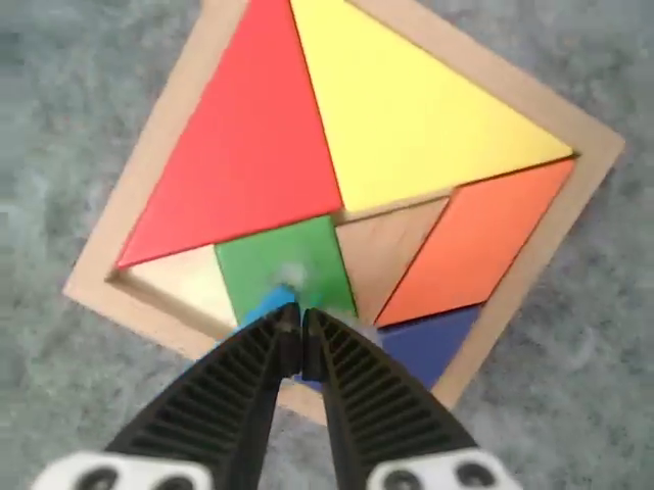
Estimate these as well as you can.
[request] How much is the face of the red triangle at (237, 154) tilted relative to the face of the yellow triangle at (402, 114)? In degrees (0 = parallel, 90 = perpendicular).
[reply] 0°.
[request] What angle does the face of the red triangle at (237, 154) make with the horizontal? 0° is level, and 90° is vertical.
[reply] 1°.
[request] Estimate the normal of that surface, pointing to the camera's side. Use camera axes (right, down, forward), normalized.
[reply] x=0.01, y=0.17, z=-0.98
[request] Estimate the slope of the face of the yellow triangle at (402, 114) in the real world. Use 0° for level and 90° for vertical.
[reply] 1°.
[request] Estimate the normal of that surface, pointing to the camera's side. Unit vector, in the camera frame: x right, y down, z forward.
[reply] x=0.02, y=0.17, z=-0.98
